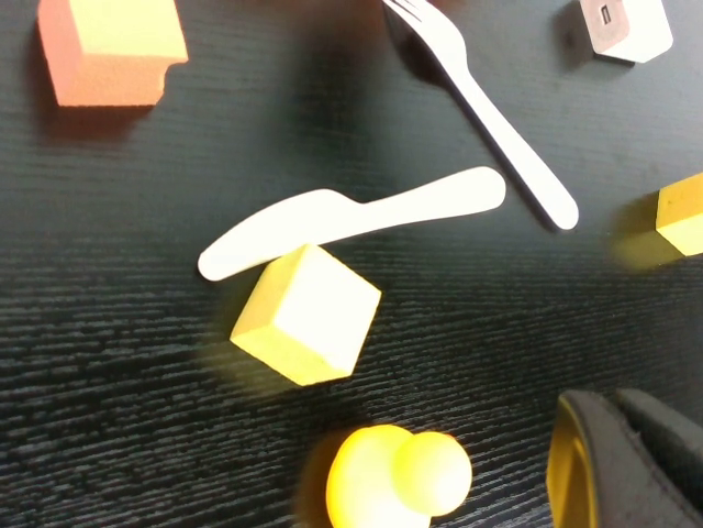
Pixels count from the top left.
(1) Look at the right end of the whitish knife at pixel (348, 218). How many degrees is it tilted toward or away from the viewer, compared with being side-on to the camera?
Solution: 41 deg away
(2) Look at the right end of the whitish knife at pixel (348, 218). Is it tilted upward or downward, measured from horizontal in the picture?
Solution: Up
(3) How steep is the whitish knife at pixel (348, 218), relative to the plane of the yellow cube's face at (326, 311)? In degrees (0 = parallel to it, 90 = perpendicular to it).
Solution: 0 deg
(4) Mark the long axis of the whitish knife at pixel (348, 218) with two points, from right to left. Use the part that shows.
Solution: (505, 185) and (194, 250)
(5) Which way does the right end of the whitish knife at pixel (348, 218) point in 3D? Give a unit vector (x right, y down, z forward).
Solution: x=0.76, y=-0.20, z=0.62
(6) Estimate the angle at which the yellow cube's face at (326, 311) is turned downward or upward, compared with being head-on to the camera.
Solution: 15 deg up
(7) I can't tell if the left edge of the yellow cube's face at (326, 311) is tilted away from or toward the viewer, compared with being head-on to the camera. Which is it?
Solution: Toward
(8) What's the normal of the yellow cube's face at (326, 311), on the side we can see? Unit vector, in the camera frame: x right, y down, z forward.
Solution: x=0.55, y=-0.28, z=-0.79
